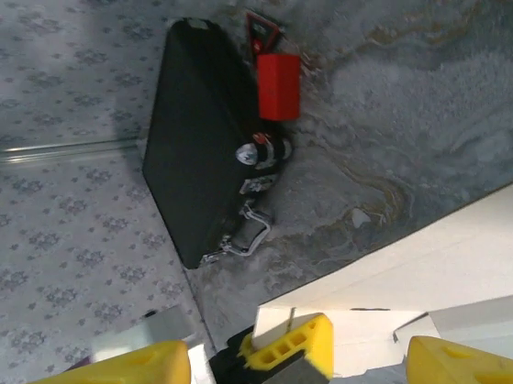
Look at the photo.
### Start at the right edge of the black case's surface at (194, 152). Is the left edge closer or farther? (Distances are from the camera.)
Farther

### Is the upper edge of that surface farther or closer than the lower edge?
Closer

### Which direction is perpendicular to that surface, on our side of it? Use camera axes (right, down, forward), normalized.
[-0.82, 0.21, -0.53]

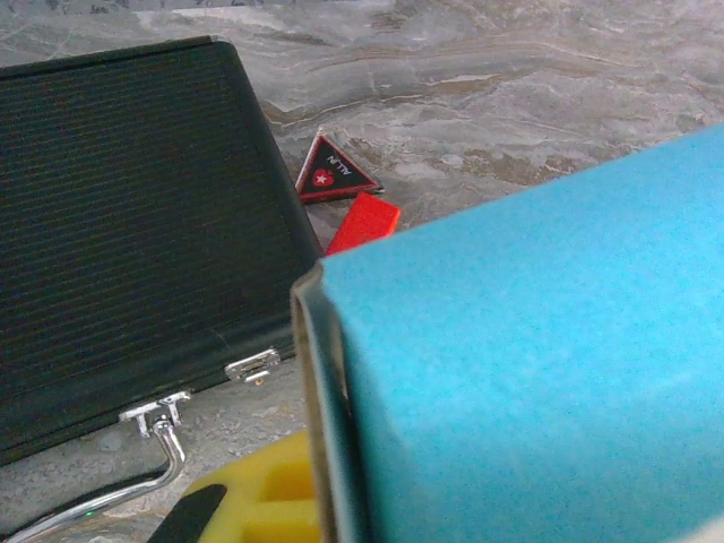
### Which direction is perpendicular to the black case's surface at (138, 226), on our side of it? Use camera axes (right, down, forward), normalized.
[0.13, -0.39, -0.91]

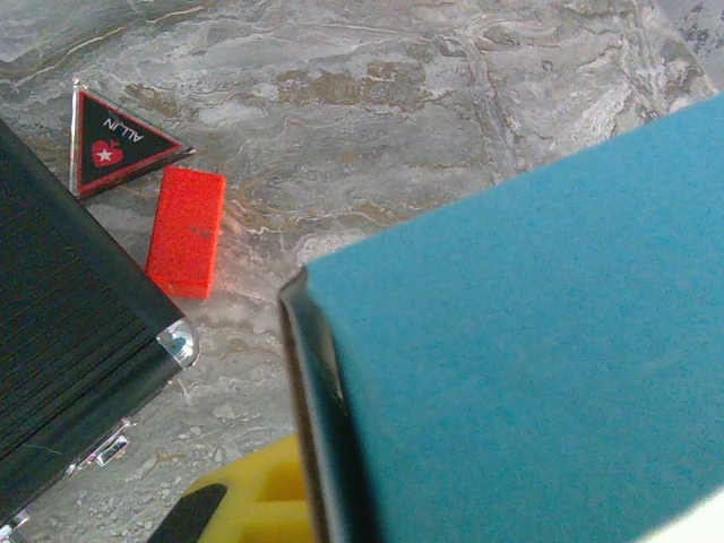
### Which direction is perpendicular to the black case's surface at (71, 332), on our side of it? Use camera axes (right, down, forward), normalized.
[0.34, -0.26, -0.91]

